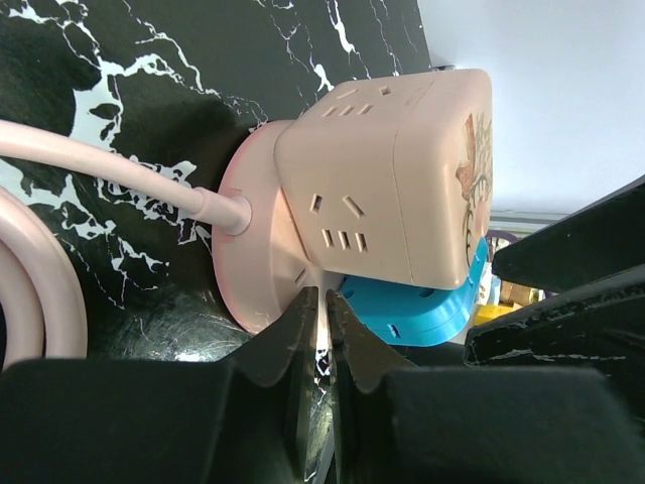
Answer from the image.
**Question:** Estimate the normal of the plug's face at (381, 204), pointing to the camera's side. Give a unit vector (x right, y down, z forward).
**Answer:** [-0.45, 0.61, -0.65]

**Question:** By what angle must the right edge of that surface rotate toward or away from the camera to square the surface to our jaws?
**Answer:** Turn it away from the camera by 26 deg.

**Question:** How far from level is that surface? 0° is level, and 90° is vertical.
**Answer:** 89 deg.

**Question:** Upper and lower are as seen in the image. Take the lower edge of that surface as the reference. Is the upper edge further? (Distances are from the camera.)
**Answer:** No.

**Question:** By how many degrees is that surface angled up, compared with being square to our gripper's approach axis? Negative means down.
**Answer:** 6

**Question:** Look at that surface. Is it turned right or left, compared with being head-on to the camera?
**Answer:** Left.

